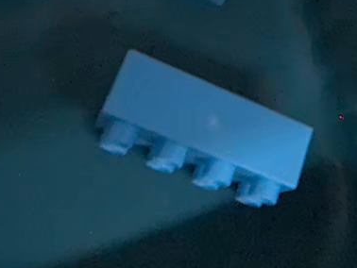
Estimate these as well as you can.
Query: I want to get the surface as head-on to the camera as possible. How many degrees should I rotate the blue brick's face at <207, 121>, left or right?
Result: turn it 12° left
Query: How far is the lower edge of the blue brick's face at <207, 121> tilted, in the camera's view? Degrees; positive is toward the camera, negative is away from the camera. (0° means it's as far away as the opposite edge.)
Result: 8
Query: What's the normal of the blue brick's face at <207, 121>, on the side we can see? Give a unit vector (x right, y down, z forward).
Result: [0.17, -0.11, -0.98]
